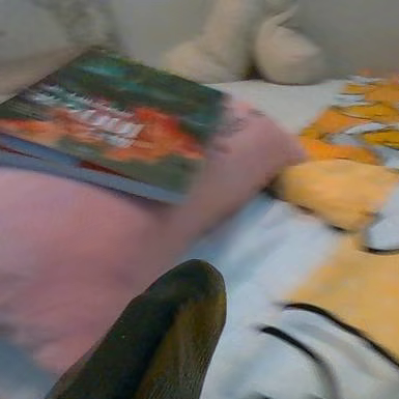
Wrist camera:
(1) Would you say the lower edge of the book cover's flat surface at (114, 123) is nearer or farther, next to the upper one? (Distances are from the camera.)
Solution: nearer
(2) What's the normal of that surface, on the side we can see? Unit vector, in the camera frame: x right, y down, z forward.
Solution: (0.19, -0.78, -0.60)
